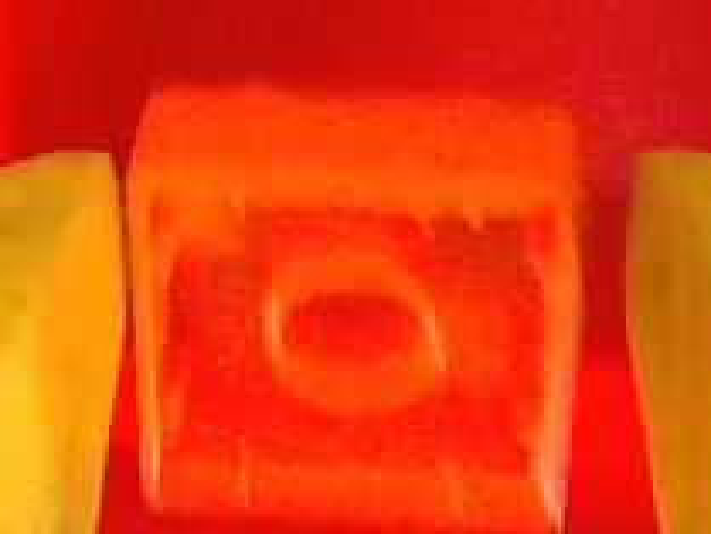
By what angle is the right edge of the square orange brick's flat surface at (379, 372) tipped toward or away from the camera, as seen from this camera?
away from the camera by 2°

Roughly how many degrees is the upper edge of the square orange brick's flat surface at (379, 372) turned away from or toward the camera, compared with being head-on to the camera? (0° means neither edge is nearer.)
toward the camera by 30°

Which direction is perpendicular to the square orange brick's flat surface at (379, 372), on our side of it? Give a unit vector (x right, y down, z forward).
[0.01, 0.44, -0.90]

